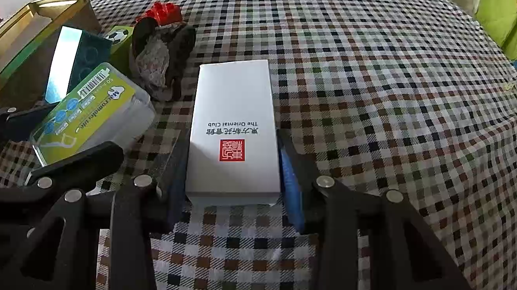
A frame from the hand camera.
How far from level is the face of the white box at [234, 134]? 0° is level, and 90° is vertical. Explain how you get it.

Normal (right, down, forward): (-0.02, -0.41, -0.91)
Up: (-0.02, -0.48, -0.87)
Result: 5°

